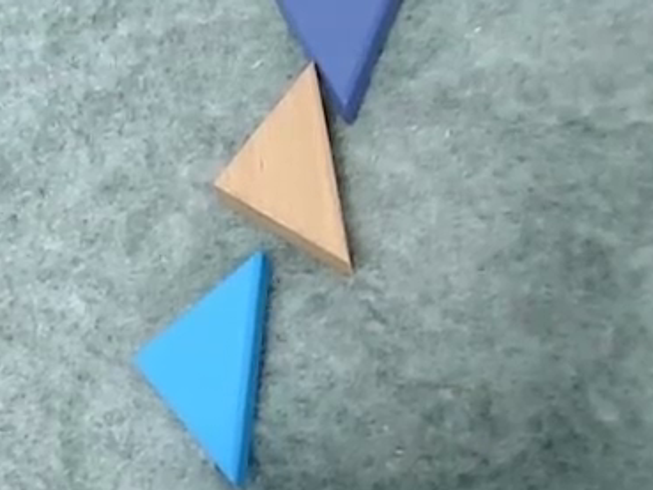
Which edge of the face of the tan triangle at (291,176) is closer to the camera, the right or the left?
The right edge.
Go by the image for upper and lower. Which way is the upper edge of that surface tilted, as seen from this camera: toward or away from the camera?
Away from the camera.
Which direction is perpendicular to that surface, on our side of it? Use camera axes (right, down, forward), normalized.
x=-0.24, y=-0.39, z=-0.89
